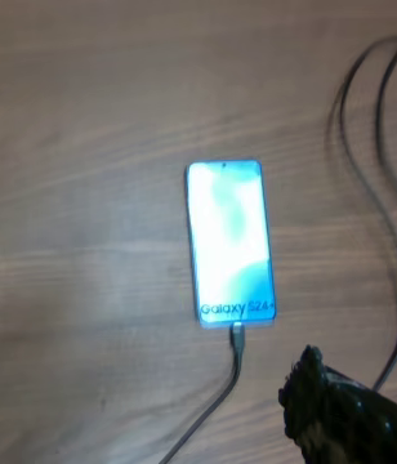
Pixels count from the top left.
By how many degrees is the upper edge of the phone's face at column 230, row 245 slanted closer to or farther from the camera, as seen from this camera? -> farther from the camera by 7 degrees
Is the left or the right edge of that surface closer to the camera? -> the left edge
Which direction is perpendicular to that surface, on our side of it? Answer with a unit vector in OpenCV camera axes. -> (0.24, -0.14, -0.96)
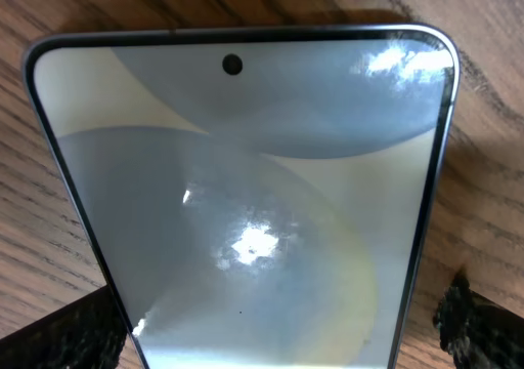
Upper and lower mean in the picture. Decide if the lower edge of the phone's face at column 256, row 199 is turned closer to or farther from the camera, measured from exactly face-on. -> farther from the camera
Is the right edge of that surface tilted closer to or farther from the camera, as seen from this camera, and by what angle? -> closer to the camera by 7 degrees
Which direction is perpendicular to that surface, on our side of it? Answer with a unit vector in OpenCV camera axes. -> (-0.09, 0.47, -0.88)
